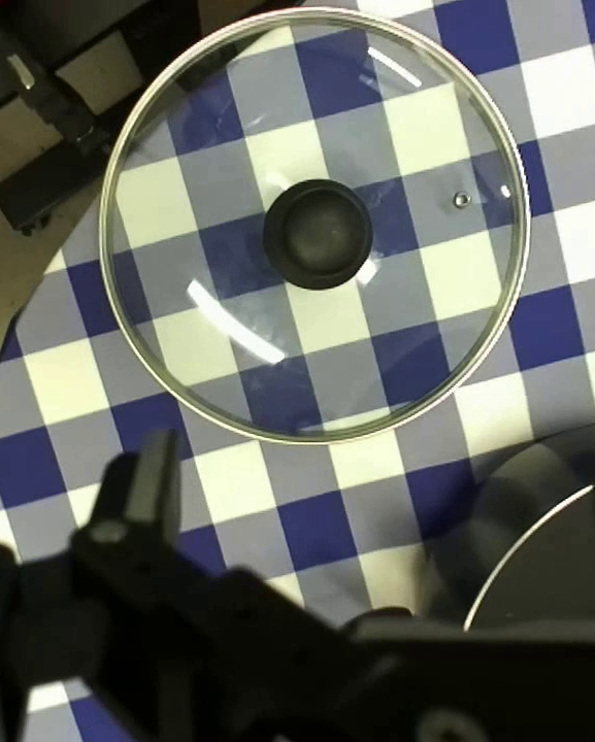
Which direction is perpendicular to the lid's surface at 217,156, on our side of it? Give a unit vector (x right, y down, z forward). x=0.03, y=0.15, z=-0.99
